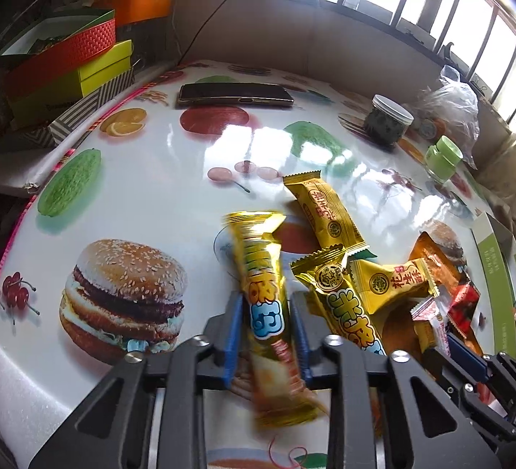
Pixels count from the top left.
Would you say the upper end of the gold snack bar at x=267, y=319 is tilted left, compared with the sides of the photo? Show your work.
Ends: upper x=251, y=210; lower x=284, y=426
Result: Yes

